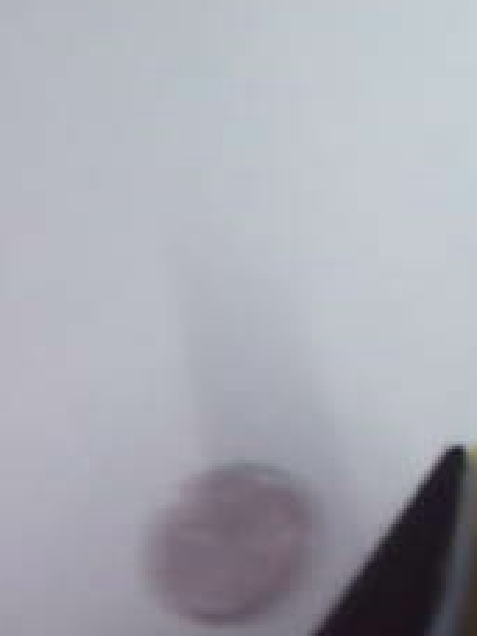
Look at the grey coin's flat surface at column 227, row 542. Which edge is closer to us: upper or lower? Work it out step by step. Normal (right, down, forward): x=-0.12, y=-0.39, z=-0.91
Result: The lower edge.
